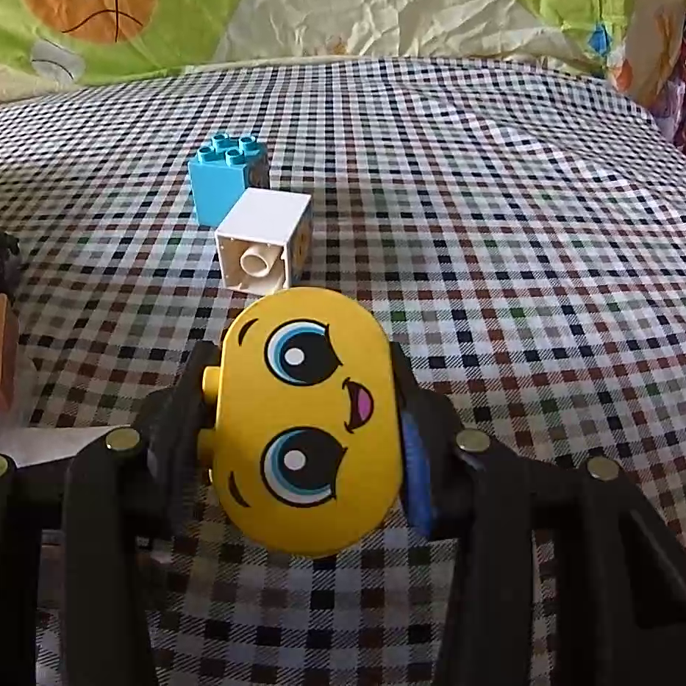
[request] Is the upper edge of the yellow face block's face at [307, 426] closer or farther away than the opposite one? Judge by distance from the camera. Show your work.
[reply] Normal (right, down, forward): [0.07, -0.49, -0.87]
Result: farther away
